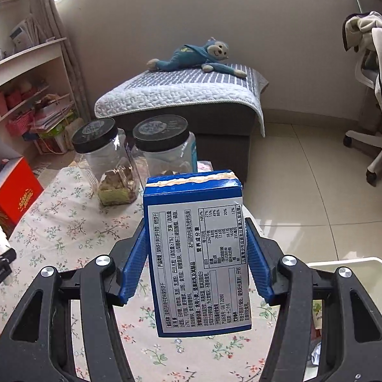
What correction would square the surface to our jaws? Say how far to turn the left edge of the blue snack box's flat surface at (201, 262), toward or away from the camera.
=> Turn it 1 degree away from the camera.
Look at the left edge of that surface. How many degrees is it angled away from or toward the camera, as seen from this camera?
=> 3 degrees toward.
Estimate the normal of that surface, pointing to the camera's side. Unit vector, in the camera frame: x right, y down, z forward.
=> (0.00, -0.18, -0.98)
